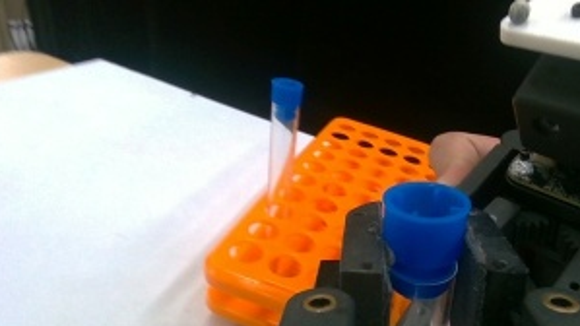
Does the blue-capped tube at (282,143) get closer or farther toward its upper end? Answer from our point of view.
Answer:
Closer.
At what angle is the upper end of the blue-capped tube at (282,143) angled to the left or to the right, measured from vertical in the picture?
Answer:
6° to the right.
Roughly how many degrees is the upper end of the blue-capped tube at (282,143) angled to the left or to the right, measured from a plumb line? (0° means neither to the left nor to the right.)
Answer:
2° to the left.
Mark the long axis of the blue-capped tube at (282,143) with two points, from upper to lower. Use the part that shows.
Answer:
(289,78) and (275,205)
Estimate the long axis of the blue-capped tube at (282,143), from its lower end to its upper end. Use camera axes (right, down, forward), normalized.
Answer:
[0.12, -0.87, -0.49]
